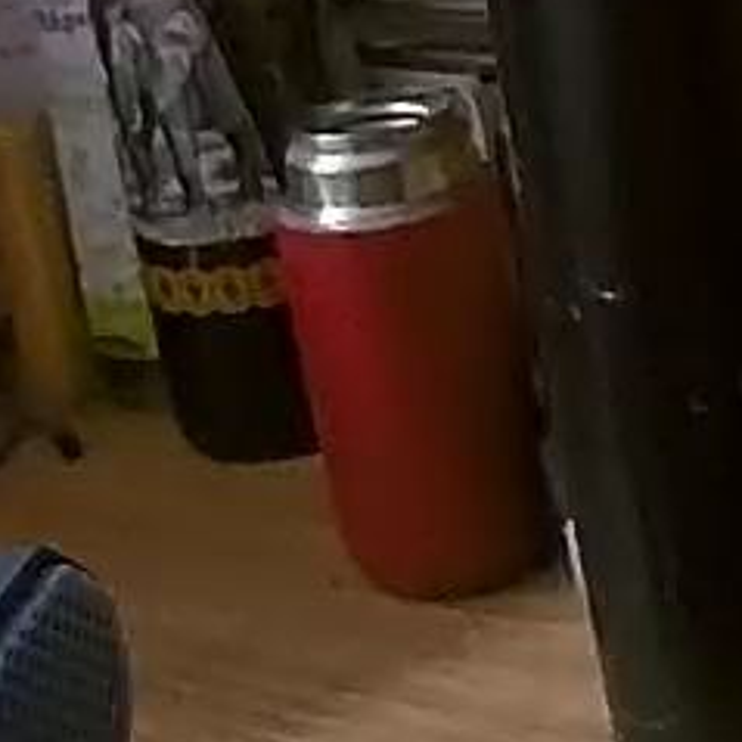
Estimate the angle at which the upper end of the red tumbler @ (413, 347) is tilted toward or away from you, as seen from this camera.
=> toward me by 18°
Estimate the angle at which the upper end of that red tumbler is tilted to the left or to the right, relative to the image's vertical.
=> to the left by 10°
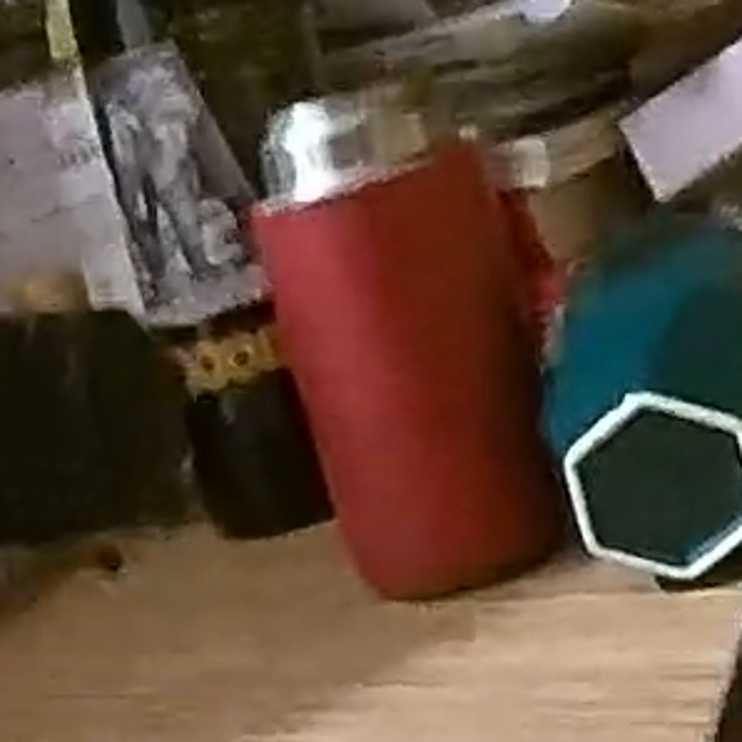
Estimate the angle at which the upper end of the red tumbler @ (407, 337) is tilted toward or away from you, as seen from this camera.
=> toward me by 7°
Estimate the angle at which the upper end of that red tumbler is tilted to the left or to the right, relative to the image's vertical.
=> to the left by 16°
